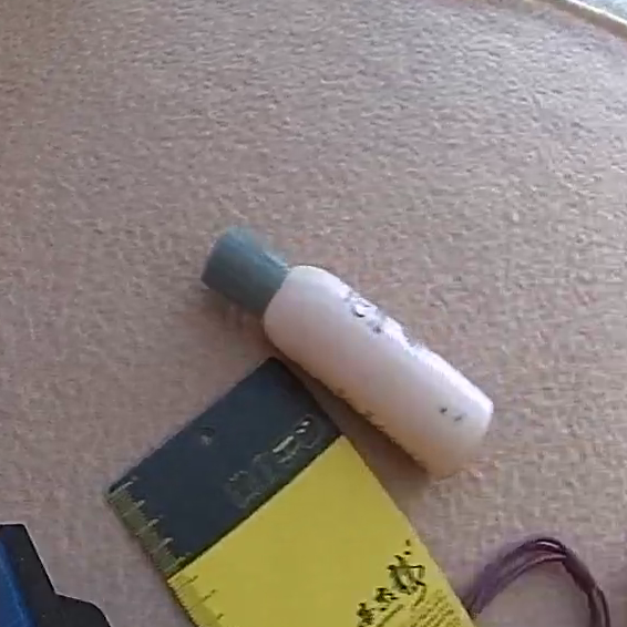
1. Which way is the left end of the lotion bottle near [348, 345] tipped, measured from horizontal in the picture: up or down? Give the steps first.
Ends: left [213, 247]; right [473, 453]
Result: Up.
